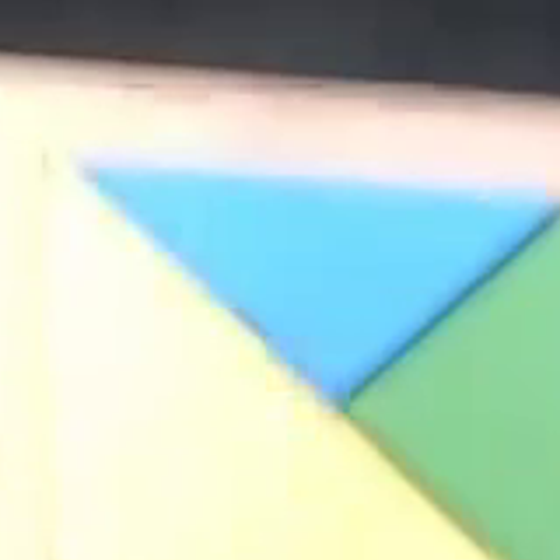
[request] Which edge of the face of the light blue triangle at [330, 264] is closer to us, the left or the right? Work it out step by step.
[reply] Normal (right, down, forward): (0.42, -0.34, -0.84)
Result: The left edge
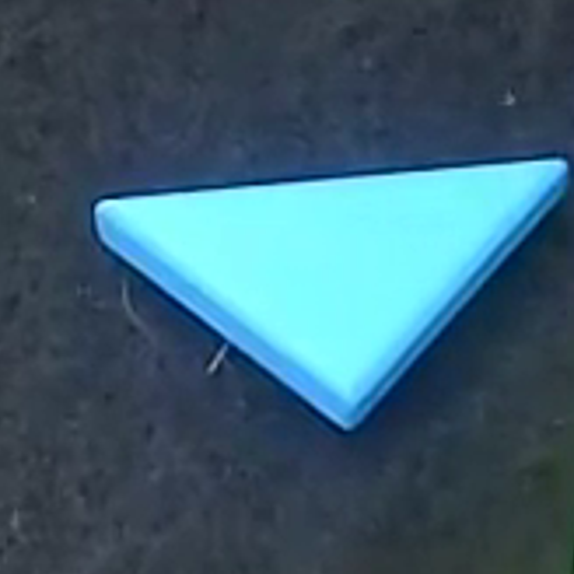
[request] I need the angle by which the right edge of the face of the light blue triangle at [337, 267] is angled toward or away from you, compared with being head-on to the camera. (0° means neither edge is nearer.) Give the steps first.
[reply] Normal (right, down, forward): (-0.04, -0.42, -0.91)
Result: 1 deg toward me
